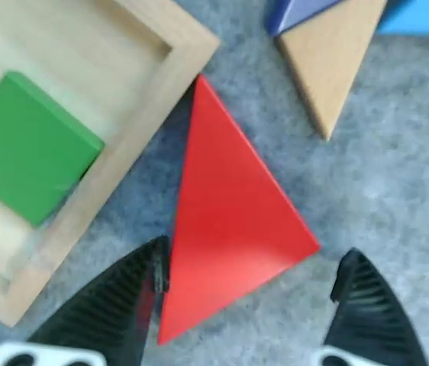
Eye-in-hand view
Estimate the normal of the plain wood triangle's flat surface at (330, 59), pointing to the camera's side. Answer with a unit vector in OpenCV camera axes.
[0.01, 0.24, -0.97]
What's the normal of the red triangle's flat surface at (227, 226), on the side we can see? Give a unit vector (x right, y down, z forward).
[0.02, 0.25, -0.97]
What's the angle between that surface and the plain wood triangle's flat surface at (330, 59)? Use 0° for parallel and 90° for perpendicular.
1 degree
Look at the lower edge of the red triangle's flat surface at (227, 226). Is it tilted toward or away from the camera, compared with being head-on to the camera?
away from the camera
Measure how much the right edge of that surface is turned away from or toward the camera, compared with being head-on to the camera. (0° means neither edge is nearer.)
away from the camera by 3 degrees
